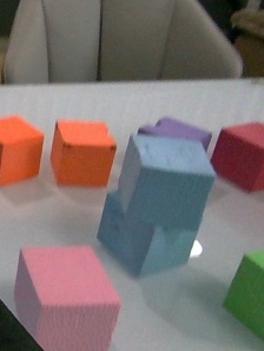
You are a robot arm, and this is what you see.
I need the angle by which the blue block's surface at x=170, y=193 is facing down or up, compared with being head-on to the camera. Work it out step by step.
Normal (right, down, forward): x=0.14, y=0.48, z=-0.86
Result: Down by 31 deg.
